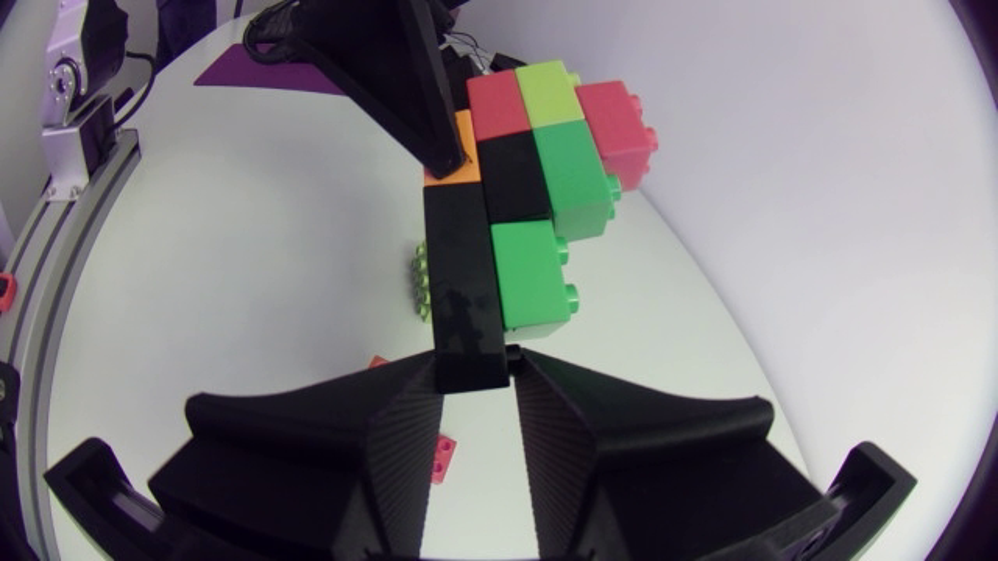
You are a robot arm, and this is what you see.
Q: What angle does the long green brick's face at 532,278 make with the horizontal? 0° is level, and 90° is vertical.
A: 33 deg
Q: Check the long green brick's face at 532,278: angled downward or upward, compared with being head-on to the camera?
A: up
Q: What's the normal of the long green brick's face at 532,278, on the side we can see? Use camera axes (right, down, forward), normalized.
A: x=0.04, y=-0.30, z=-0.95
